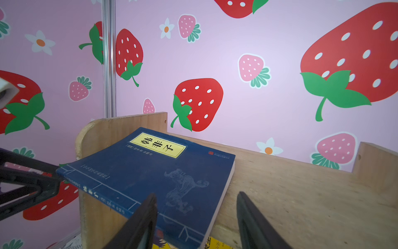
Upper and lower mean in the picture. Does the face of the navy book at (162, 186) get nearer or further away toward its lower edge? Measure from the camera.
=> Nearer
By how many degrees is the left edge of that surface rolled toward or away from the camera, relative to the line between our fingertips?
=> 2 degrees toward
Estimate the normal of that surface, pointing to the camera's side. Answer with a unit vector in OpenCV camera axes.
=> x=0.04, y=-0.94, z=-0.34
